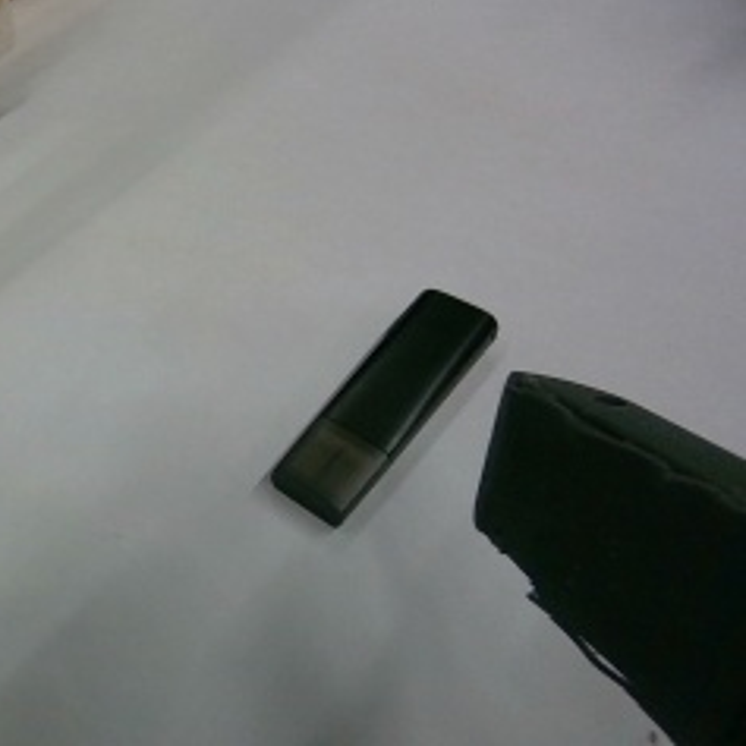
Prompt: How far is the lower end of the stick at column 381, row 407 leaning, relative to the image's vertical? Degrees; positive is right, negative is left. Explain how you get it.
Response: Ends: lower column 301, row 506; upper column 467, row 300
Result: -39

